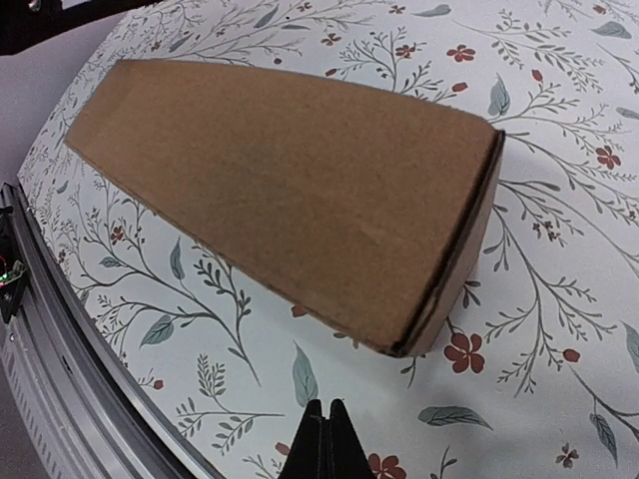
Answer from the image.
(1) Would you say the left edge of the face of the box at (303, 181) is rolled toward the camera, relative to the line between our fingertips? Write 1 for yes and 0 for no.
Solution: 0
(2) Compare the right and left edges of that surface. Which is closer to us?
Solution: Right.
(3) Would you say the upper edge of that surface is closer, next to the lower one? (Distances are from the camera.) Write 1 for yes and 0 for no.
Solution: 0
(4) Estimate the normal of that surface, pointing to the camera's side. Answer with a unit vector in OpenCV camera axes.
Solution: [-0.34, -0.29, -0.89]
